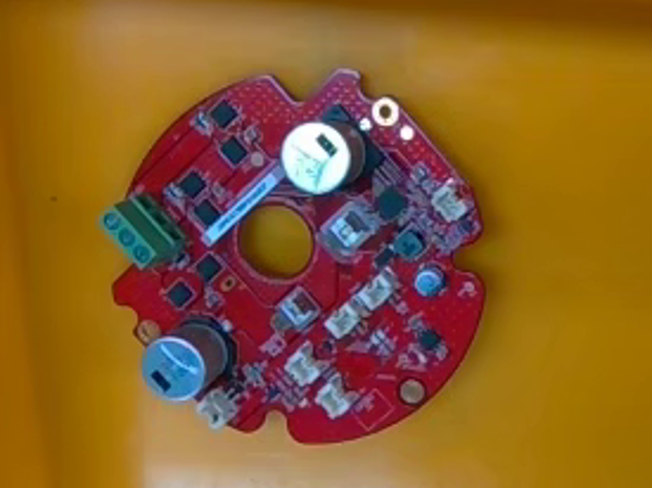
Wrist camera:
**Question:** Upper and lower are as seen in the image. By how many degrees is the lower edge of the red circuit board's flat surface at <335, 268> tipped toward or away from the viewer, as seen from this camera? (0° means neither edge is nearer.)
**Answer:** 12° away

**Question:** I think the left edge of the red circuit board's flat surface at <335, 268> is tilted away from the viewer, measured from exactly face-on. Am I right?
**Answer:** yes

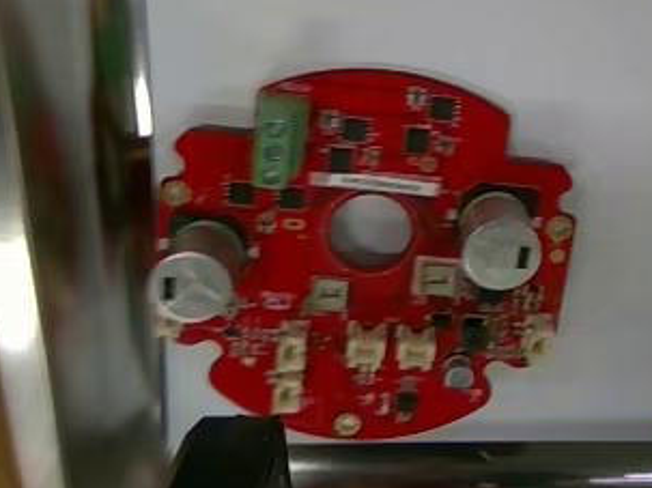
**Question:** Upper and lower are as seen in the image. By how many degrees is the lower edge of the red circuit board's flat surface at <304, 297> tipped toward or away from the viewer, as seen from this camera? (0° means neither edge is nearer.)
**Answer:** 30° away

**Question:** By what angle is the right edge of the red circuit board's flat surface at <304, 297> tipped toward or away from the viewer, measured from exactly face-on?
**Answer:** 5° toward

